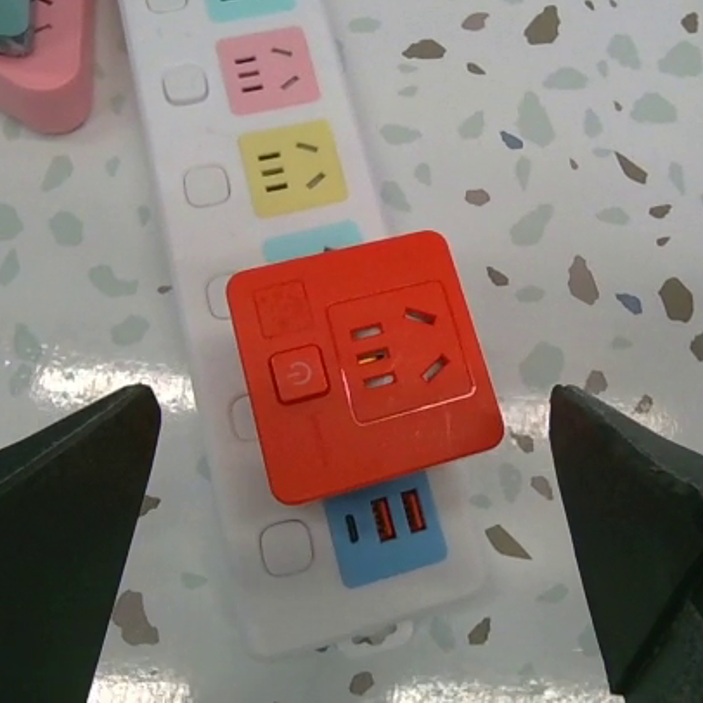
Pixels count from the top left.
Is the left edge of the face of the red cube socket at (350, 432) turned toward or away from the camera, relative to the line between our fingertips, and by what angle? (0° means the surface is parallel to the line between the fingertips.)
toward the camera by 6°
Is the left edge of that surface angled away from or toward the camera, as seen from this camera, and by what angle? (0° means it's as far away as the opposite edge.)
toward the camera by 4°
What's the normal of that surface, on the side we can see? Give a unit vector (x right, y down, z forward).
[0.07, -0.19, -0.98]
